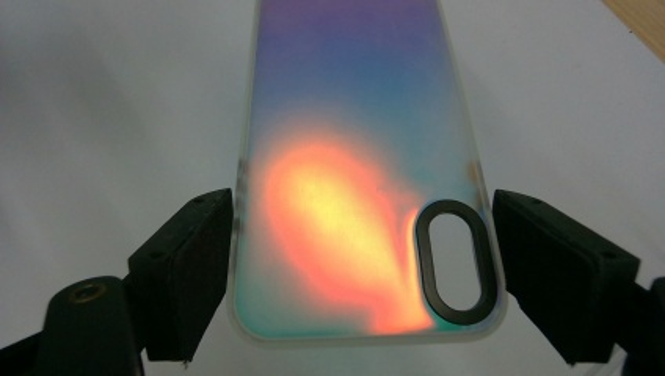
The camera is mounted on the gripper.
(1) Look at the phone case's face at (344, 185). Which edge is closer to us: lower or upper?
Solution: The lower edge.
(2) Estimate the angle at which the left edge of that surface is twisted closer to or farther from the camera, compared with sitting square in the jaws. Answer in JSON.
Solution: {"direction": "farther", "degrees": 4}
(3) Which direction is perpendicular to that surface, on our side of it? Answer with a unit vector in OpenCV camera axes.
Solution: (-0.05, -0.39, -0.92)
